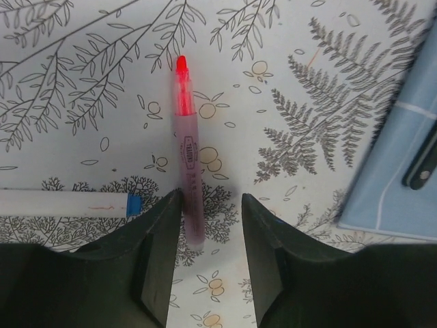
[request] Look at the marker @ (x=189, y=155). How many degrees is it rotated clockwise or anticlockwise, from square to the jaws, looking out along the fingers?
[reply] anticlockwise by 2 degrees
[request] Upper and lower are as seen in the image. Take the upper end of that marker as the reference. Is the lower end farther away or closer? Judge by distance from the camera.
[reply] farther away
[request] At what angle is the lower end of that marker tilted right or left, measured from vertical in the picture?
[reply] right by 4 degrees
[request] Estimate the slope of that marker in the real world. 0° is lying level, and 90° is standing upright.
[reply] 1 degree
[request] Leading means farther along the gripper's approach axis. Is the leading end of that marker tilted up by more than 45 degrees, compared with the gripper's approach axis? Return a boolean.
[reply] true
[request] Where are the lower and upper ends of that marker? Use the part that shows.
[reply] (x=196, y=251) and (x=181, y=56)
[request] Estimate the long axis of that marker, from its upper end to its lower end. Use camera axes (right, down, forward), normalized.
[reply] [0.03, 0.91, 0.41]
